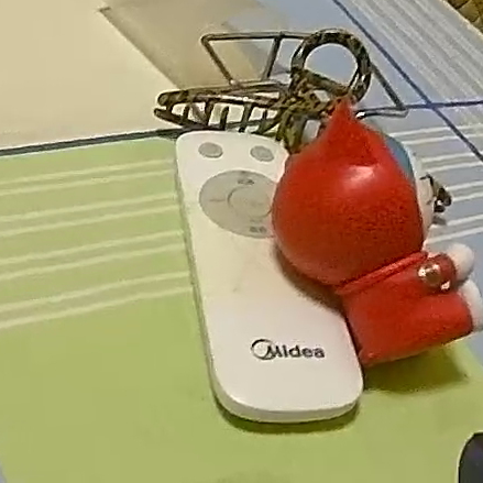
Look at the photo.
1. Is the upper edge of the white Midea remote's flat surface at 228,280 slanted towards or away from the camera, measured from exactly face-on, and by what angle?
44° away from the camera
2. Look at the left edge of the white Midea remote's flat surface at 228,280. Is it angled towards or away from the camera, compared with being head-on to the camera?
Towards the camera
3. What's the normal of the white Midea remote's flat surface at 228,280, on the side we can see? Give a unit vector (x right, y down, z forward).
[0.15, -0.72, -0.67]
